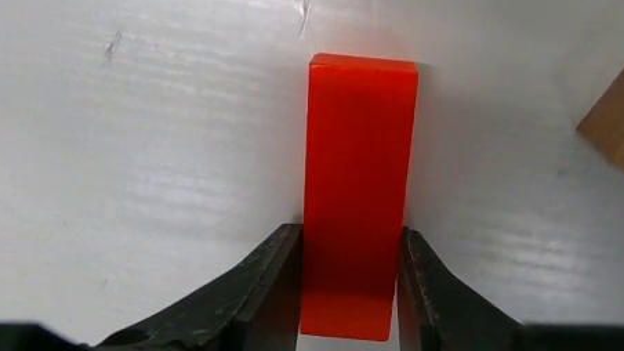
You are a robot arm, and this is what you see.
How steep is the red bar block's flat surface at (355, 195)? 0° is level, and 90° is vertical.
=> 2 degrees
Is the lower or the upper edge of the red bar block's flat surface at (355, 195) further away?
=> The lower edge
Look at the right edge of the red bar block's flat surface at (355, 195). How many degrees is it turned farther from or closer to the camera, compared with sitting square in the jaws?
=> 2 degrees closer to the camera
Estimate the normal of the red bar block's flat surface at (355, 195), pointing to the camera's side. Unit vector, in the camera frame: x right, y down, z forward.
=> x=-0.13, y=0.39, z=-0.91
